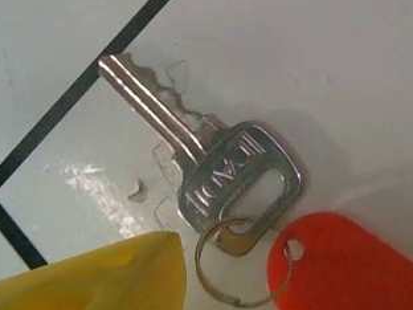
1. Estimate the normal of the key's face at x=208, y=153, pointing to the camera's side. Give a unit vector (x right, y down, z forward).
x=-0.37, y=-0.03, z=-0.93
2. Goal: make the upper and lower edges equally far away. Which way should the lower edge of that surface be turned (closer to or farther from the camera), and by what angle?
turn it farther from the camera by 2°
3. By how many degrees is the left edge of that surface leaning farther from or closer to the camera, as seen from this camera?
farther by 22°
